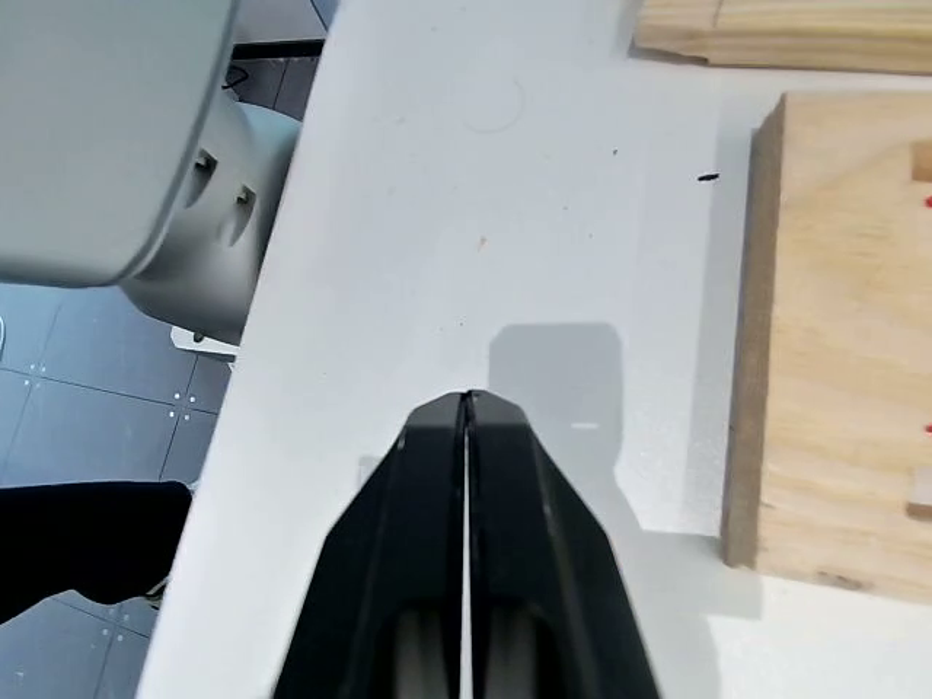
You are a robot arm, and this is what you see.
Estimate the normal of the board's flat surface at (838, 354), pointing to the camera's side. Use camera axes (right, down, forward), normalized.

[-0.24, -0.26, -0.93]

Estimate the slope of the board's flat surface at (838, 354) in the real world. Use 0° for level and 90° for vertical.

1°

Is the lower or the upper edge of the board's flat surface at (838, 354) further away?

upper

